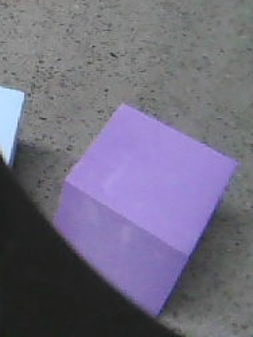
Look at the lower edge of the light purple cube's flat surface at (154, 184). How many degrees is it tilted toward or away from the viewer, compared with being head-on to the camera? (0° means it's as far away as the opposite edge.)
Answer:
Toward the viewer by 35°.
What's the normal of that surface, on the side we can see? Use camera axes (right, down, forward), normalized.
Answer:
[0.22, -0.58, -0.79]
